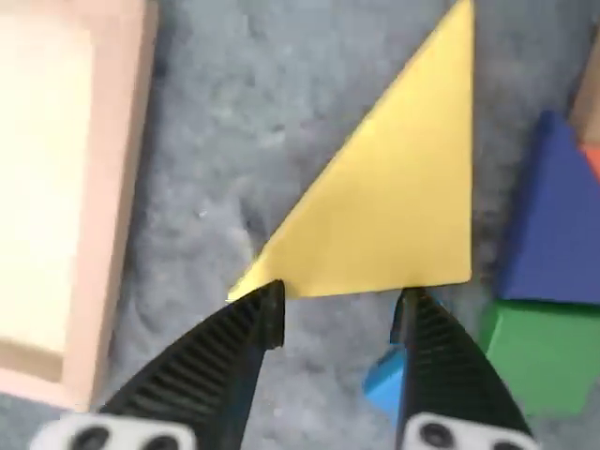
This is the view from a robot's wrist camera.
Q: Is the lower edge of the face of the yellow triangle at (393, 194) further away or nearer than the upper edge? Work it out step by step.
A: Normal (right, down, forward): (-0.04, 0.40, -0.92)
Result: further away
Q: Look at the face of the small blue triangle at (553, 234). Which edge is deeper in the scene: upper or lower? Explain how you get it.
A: Normal (right, down, forward): (-0.09, 0.36, -0.93)
Result: the lower edge
